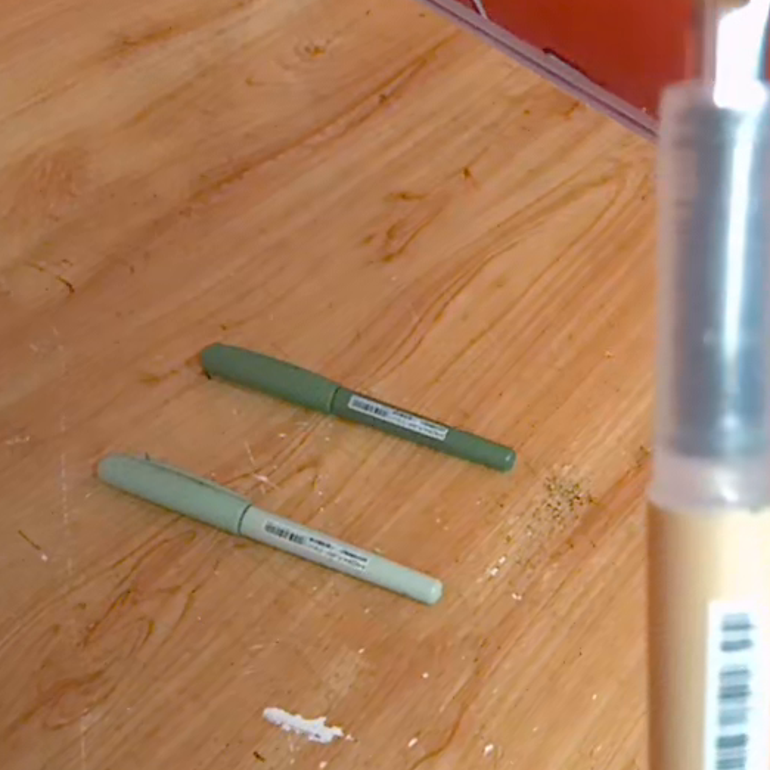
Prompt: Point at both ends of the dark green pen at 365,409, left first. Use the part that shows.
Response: 201,351 and 514,463

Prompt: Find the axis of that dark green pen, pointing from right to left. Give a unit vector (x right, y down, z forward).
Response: x=-0.92, y=-0.31, z=0.25

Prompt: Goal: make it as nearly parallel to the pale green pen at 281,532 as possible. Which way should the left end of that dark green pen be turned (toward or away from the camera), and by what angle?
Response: 0°

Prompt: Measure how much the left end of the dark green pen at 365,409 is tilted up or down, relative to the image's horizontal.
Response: up by 20°

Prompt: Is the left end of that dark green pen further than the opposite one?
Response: yes

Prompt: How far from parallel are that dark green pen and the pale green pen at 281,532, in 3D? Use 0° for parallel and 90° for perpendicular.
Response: 2°

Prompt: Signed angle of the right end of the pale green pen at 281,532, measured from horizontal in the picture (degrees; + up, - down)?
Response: -21

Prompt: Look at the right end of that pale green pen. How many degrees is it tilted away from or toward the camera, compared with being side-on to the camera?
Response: toward by 17°

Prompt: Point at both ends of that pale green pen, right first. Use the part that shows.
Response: 442,595 and 101,462

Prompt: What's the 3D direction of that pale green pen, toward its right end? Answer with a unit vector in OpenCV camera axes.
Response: x=0.91, y=0.34, z=-0.25

